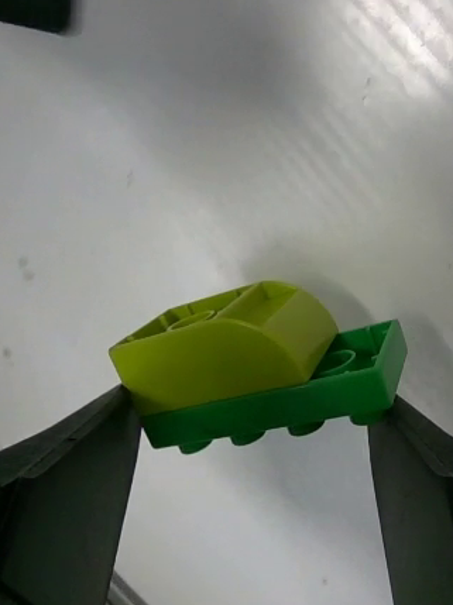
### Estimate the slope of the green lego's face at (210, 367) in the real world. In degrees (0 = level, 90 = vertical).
1°

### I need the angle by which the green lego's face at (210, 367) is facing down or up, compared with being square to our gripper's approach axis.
30° up

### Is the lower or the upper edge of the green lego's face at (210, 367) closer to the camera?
the upper edge

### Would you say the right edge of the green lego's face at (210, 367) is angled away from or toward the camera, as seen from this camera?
toward the camera

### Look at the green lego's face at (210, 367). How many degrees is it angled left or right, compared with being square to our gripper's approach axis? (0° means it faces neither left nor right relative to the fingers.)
19° left

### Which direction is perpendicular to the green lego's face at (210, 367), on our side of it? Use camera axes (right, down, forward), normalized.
(-0.37, 0.29, -0.88)

